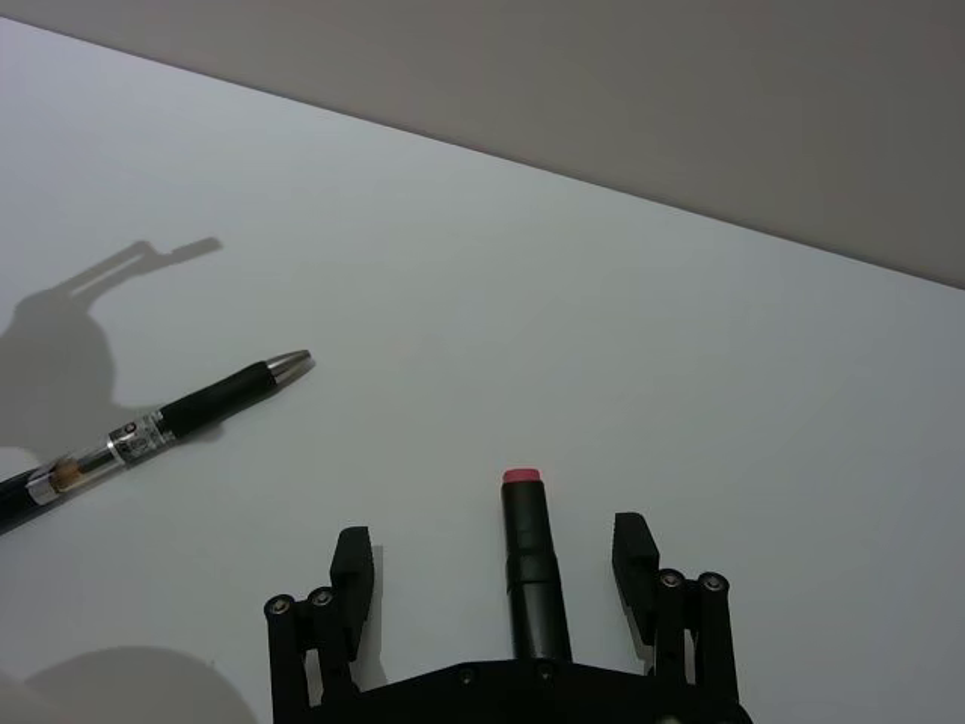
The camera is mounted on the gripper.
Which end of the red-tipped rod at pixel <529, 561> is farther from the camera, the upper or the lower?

upper

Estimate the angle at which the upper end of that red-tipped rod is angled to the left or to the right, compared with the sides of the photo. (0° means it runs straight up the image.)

7° left

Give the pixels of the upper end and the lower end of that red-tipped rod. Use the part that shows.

<518, 468> and <542, 662>

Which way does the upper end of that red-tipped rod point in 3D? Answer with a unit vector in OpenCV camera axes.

(-0.07, -0.76, 0.64)

